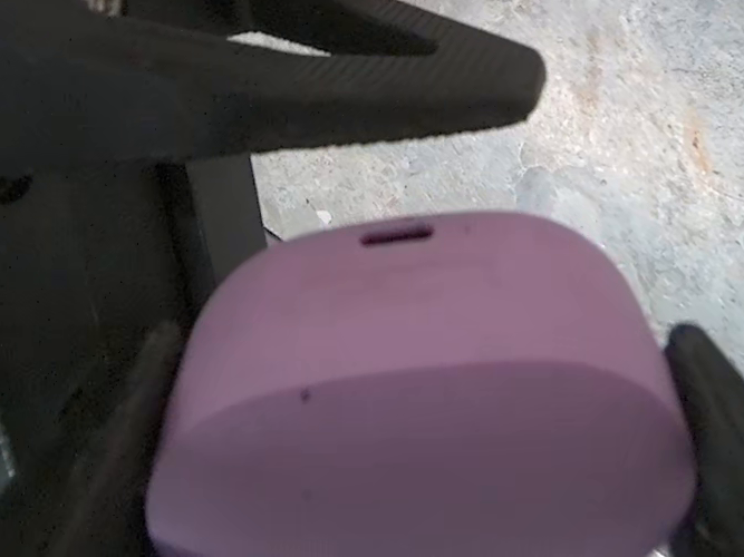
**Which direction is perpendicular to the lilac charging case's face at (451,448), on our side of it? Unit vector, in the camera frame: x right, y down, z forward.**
(-0.04, 0.62, -0.78)

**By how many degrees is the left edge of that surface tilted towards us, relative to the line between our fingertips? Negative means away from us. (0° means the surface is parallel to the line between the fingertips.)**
-1

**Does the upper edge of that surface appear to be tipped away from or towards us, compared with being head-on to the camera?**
towards

